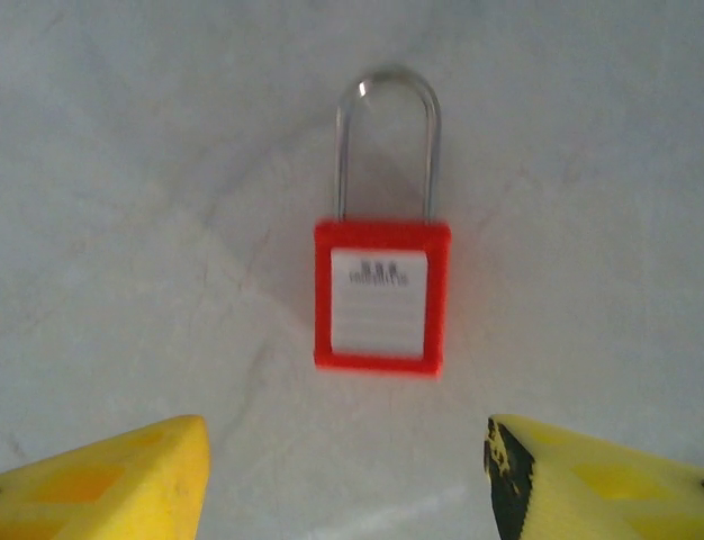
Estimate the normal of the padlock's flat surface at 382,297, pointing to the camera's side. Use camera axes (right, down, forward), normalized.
x=-0.10, y=0.24, z=-0.96
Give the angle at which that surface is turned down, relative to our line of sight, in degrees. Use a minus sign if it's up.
18
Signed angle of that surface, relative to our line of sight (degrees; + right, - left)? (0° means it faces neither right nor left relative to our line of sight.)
-2
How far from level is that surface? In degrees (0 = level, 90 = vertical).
2°
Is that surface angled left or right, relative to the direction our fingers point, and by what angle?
left by 7°
